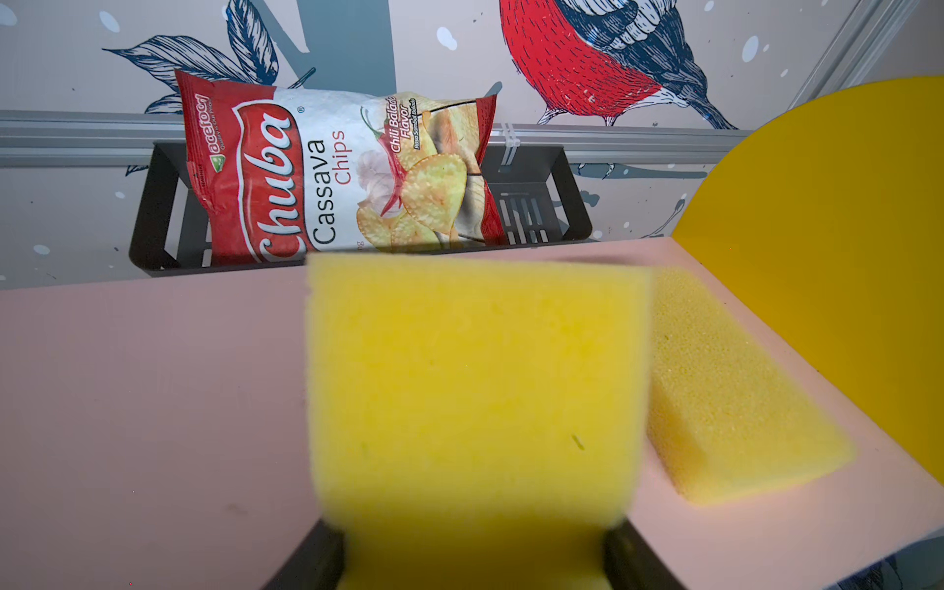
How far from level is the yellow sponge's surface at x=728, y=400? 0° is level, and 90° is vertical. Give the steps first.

Normal (right, down, forward): (0.11, -0.71, -0.69)
Up: (0.12, -0.72, -0.69)
Result: 1 degree

